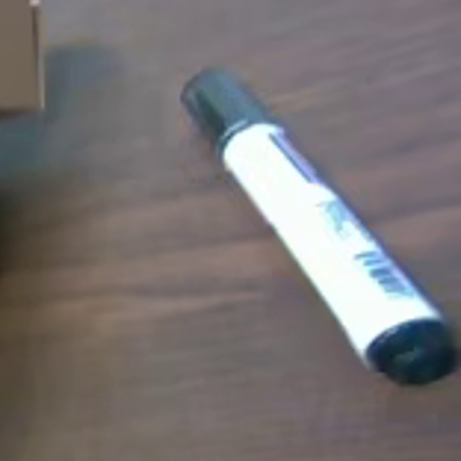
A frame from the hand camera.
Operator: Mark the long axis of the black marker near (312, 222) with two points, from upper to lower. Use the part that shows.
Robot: (197, 75) and (436, 378)
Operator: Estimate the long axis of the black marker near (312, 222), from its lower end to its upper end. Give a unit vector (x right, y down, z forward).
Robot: x=-0.34, y=-0.56, z=0.75
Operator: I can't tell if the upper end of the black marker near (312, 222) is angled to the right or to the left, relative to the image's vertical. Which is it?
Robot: to the left
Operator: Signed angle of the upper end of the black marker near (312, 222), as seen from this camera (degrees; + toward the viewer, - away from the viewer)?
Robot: -49
